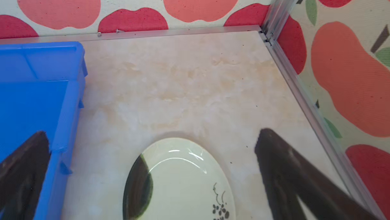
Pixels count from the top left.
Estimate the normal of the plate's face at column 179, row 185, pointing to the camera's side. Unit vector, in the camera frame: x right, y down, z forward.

[0.15, -0.38, -0.91]

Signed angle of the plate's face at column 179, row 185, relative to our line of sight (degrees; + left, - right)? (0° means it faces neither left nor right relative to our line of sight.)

-5

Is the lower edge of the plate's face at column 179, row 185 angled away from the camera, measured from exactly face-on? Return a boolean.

False

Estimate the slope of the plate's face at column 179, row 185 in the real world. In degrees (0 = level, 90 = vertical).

3°.

